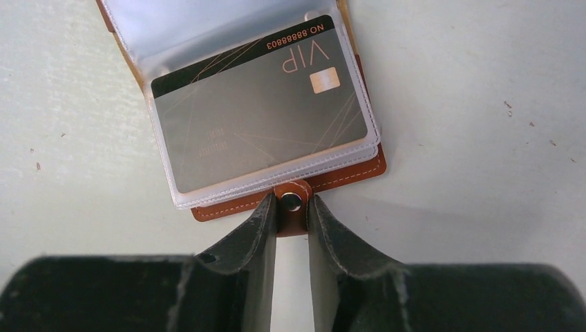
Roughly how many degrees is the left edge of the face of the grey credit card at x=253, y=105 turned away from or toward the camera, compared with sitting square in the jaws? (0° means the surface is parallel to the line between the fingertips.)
7 degrees away
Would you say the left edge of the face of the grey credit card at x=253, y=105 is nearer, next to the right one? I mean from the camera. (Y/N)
N
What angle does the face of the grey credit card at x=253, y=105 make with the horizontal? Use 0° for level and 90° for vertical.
14 degrees
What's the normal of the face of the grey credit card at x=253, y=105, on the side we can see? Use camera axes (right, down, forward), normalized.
[-0.13, 0.06, -0.99]
